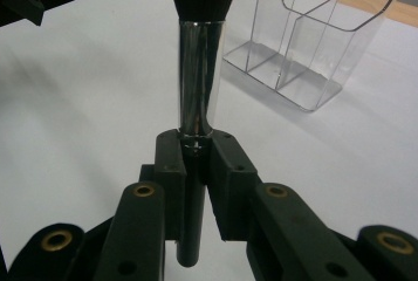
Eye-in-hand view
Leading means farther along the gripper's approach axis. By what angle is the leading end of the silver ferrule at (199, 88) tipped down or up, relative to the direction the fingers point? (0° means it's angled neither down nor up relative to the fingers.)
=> 74° down
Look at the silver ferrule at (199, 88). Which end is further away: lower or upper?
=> lower
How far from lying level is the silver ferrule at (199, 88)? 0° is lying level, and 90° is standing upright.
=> 70°
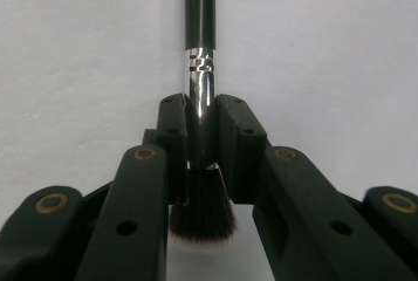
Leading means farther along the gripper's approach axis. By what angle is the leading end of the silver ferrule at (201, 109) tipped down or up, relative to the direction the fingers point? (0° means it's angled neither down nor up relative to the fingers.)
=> 75° up
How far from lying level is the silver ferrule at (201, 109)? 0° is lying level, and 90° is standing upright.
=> 0°
